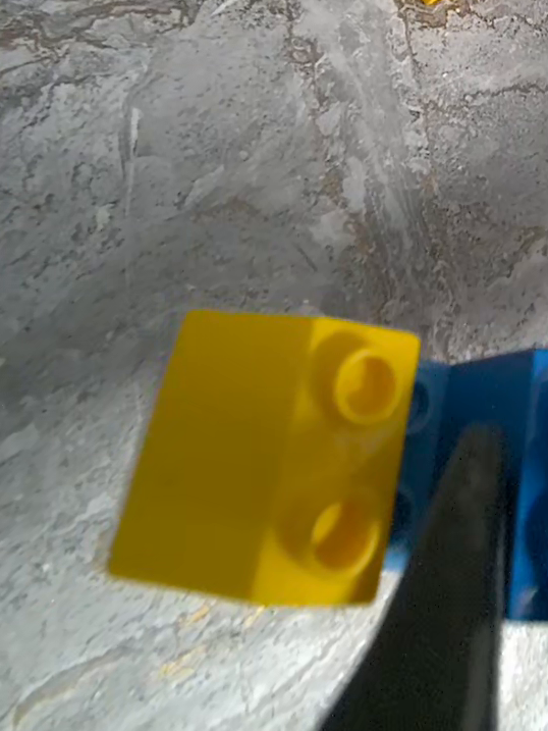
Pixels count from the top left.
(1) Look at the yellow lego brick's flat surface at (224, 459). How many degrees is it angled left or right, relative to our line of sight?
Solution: 44 degrees left.
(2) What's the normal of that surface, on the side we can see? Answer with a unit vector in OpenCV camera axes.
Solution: x=-0.65, y=-0.15, z=-0.74
